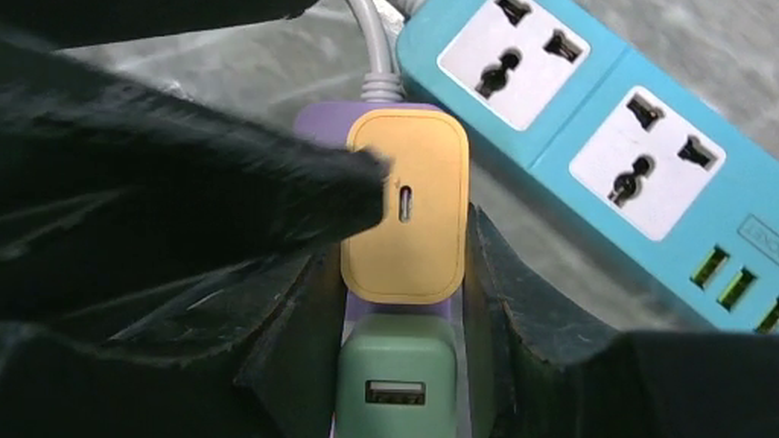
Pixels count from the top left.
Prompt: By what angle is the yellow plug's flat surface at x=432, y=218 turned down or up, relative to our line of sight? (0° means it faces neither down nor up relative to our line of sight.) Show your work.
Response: Normal (right, down, forward): x=-0.07, y=0.01, z=-1.00
Result: 0 degrees

